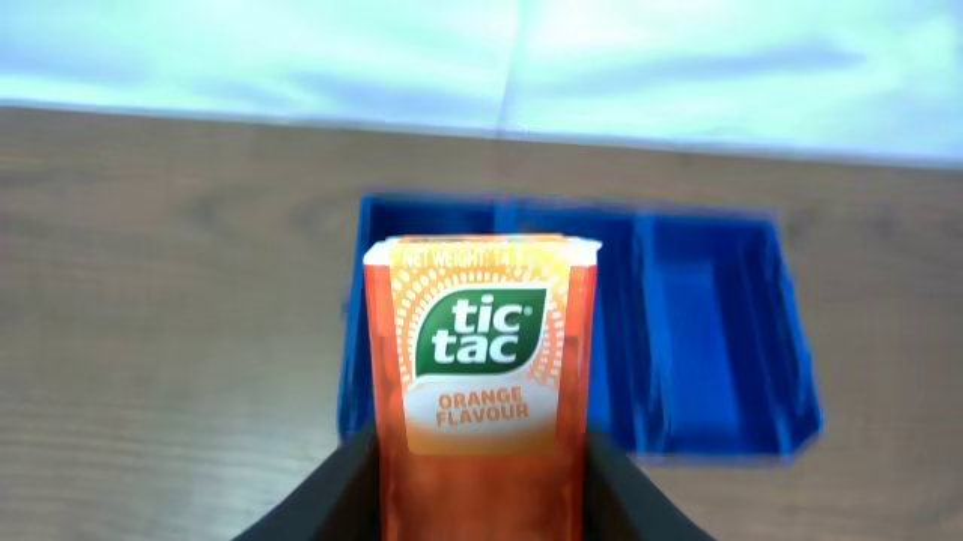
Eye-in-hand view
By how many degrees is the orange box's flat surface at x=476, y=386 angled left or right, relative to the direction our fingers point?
right by 4 deg
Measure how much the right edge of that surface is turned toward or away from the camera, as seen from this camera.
away by 1 deg
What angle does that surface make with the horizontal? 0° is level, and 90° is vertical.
28 deg
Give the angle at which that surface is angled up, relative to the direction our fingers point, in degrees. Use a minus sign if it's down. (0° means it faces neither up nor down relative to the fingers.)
22
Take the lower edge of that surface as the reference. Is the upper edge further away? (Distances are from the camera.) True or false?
false
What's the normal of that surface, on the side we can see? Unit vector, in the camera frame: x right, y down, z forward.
(0.02, 0.08, -1.00)
